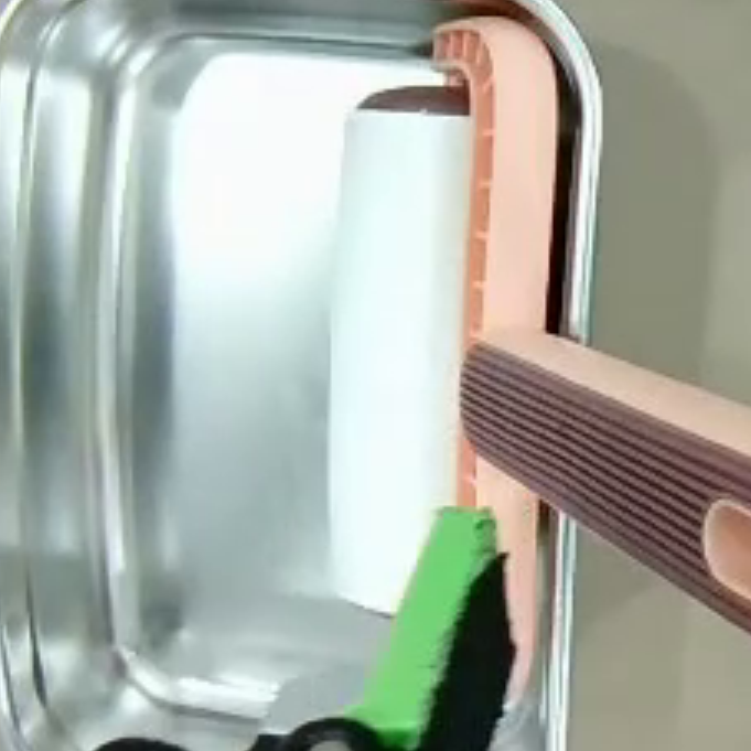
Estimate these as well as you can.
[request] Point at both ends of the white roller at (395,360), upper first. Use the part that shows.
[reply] (419,112) and (383,609)
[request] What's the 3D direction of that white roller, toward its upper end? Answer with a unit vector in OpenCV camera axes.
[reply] (0.07, -0.98, -0.18)
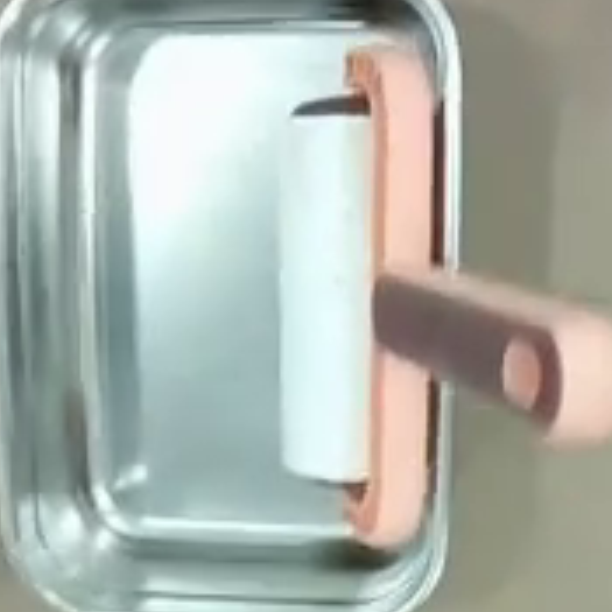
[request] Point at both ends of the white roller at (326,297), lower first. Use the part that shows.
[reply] (329,481) and (325,113)
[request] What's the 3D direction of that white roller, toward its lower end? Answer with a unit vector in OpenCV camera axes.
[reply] (0.02, 0.99, 0.12)
